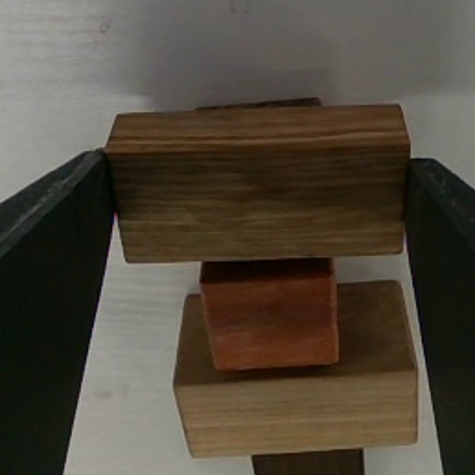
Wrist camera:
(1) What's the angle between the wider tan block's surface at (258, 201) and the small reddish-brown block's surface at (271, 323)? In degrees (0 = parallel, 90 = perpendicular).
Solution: 4°
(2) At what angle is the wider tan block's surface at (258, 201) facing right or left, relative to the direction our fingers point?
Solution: left by 2°
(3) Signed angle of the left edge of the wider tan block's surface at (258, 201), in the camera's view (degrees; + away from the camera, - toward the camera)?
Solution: 5
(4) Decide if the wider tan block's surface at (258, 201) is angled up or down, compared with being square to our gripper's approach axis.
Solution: up
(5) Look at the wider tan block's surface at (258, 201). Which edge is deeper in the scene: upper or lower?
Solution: lower
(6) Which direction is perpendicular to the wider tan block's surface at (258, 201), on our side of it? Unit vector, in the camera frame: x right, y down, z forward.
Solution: (-0.09, 0.60, -0.80)
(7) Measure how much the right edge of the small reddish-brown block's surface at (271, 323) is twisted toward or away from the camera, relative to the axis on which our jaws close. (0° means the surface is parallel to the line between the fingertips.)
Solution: 0°
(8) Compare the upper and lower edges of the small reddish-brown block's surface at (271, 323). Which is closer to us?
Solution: upper
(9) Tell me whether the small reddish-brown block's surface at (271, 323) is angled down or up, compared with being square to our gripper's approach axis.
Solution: up
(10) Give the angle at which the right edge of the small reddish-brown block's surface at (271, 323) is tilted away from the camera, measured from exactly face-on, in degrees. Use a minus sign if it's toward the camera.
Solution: -2
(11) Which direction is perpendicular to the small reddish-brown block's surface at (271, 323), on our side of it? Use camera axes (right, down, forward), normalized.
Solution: (-0.06, 0.64, -0.76)
